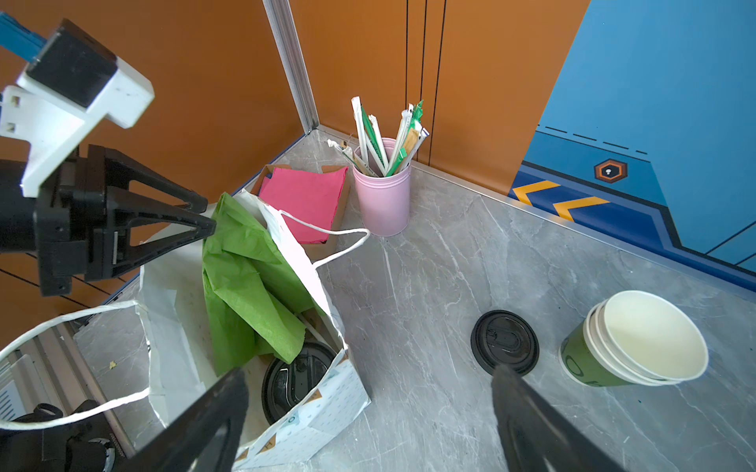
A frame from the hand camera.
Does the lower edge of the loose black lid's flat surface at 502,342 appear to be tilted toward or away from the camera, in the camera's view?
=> Toward.
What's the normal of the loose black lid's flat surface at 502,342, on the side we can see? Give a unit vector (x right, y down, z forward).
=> [-0.13, -0.55, -0.83]
